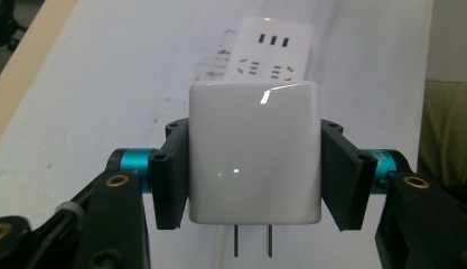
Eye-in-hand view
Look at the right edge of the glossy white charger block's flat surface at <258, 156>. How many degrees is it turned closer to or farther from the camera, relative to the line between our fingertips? Closer to the camera by 2 degrees
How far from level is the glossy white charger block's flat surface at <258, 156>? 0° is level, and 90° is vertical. 18 degrees
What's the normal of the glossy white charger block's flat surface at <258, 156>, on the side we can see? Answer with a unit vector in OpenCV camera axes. (-0.02, -0.02, -1.00)
